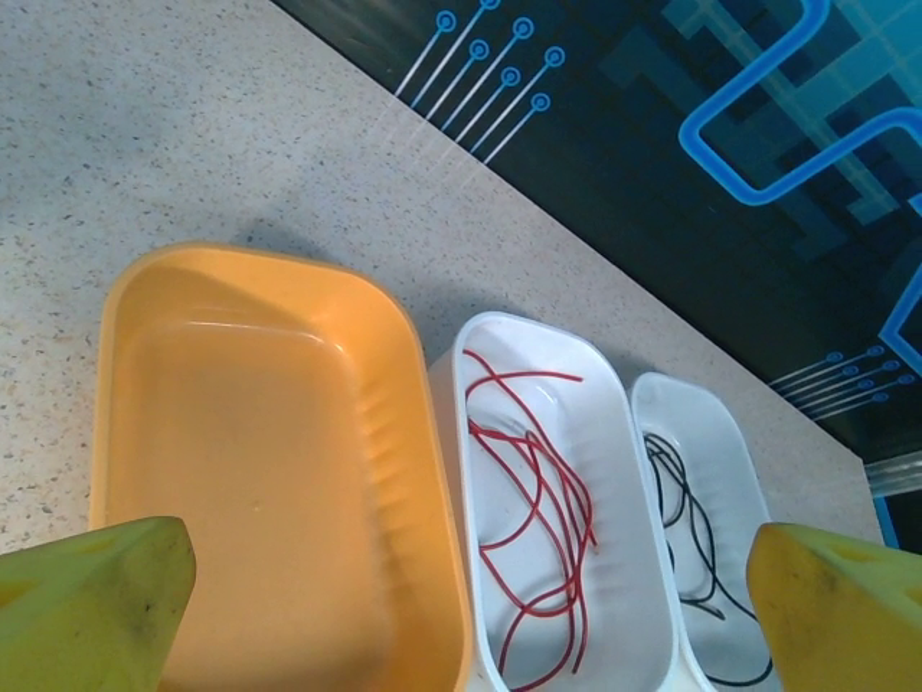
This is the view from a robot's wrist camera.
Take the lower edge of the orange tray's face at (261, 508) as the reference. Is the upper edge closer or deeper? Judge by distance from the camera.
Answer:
Deeper
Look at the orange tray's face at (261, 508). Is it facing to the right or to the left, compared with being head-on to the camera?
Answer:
Right
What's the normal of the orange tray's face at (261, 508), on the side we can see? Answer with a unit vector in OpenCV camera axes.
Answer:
(0.57, -0.41, -0.71)
